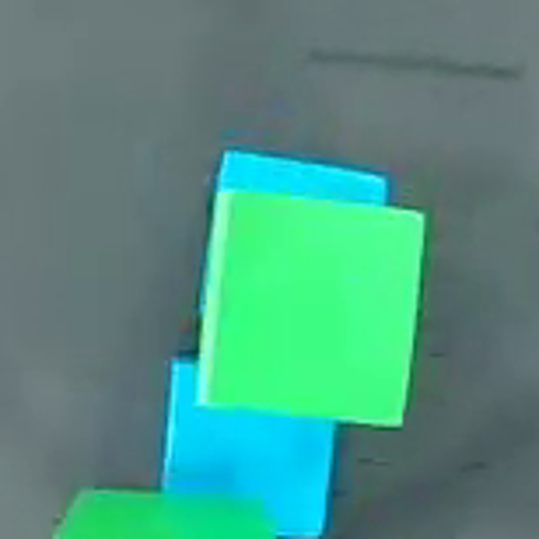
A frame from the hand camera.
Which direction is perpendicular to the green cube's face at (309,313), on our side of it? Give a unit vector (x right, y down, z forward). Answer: x=0.10, y=-0.05, z=-0.99
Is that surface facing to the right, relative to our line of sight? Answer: yes
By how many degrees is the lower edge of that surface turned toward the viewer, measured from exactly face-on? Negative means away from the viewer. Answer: 0
